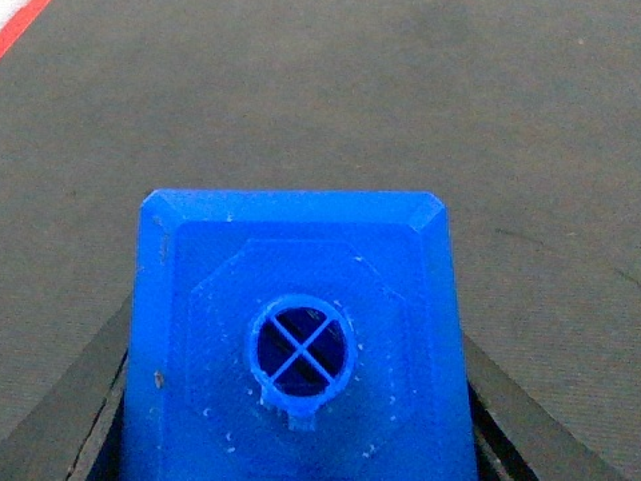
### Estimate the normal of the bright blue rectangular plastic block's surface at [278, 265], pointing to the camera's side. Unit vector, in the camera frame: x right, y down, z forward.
[0.14, -0.12, -0.98]

